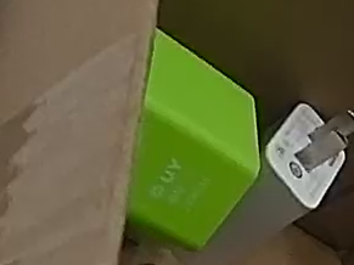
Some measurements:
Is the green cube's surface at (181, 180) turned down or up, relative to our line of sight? Down.
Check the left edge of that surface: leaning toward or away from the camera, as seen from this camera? Toward the camera.
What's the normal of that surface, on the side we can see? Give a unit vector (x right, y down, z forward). (0.30, 0.52, -0.80)
